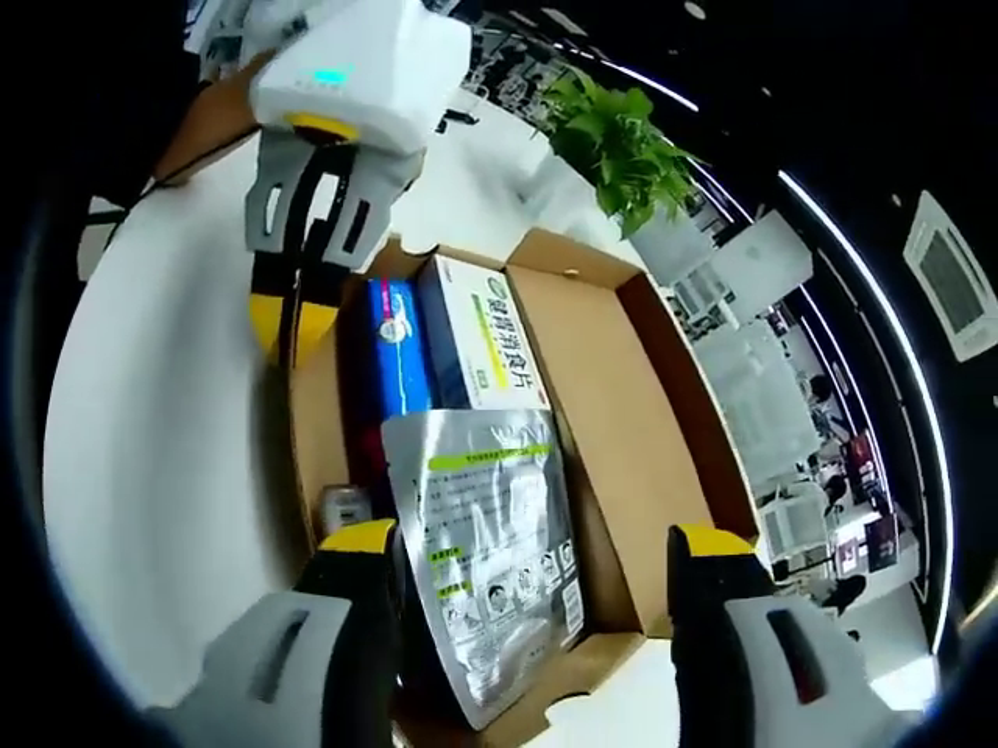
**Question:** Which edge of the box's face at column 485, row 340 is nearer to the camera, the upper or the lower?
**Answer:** the lower edge

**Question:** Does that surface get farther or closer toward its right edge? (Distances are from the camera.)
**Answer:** farther

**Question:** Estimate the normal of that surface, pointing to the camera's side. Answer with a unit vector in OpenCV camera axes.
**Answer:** (0.56, -0.47, -0.68)

